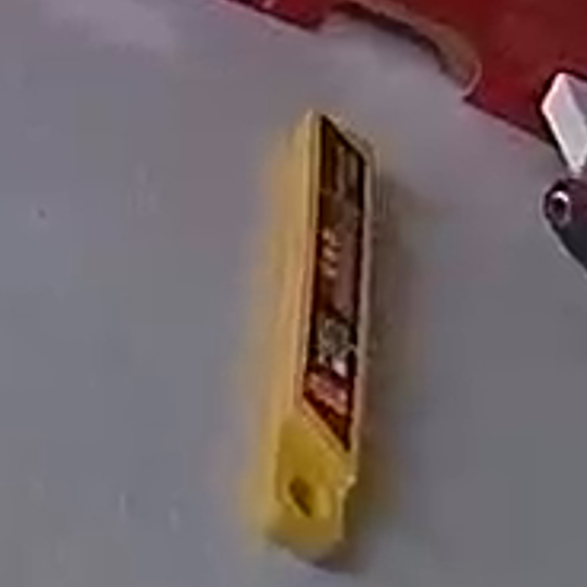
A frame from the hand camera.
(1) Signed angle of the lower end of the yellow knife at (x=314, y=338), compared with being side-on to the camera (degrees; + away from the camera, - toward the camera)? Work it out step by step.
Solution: Ends: lower (x=296, y=562); upper (x=319, y=114)
Axis, upper to lower (right, down, forward): [-0.06, 0.64, -0.76]
Result: -49
